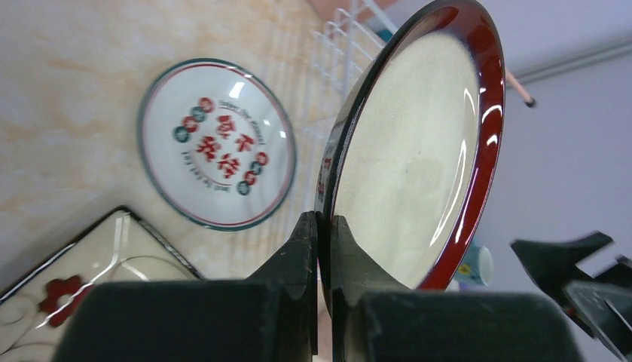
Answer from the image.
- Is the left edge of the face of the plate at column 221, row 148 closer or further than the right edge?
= Closer
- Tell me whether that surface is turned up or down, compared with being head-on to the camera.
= Up
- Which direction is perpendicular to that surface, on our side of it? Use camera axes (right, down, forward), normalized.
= x=0.70, y=-0.13, z=-0.70
